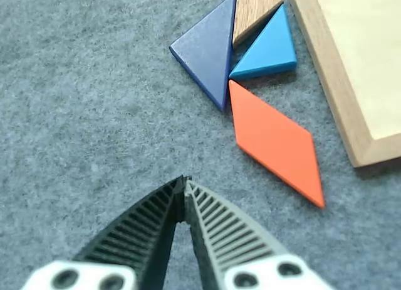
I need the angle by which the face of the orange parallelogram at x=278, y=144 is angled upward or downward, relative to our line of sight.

Upward by 8 degrees

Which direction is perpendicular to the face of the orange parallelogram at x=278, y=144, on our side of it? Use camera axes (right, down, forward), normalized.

x=-0.22, y=-0.14, z=-0.97

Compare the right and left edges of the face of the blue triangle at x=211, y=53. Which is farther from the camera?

The left edge

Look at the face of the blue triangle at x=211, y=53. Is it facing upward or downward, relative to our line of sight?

Upward

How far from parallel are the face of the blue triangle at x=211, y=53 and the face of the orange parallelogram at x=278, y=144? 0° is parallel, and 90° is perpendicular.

1 degree

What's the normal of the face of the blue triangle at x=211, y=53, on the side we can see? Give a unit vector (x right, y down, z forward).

x=-0.20, y=-0.14, z=-0.97

